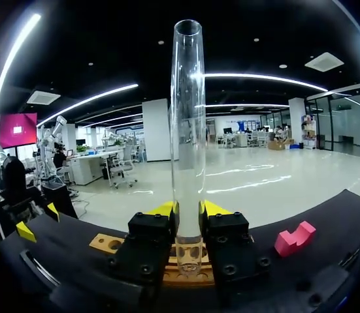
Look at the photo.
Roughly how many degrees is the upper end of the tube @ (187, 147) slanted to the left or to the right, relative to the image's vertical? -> 1 degree to the left
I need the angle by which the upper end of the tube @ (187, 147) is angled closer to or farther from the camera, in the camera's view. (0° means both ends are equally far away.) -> 6 degrees closer to the camera
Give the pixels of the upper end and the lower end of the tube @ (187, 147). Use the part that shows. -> (187, 20) and (190, 275)
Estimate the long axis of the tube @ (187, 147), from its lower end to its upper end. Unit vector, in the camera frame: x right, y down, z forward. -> [-0.02, -0.99, -0.10]
